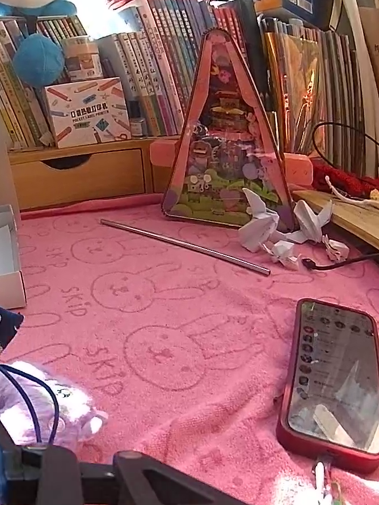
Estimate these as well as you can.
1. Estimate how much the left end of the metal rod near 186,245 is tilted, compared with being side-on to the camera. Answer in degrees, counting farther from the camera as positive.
32
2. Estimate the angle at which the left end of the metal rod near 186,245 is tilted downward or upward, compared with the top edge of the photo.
17° up
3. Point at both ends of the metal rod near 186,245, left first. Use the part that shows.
100,221 and 271,274
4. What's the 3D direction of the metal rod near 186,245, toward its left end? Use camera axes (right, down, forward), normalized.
[-0.84, -0.23, 0.50]
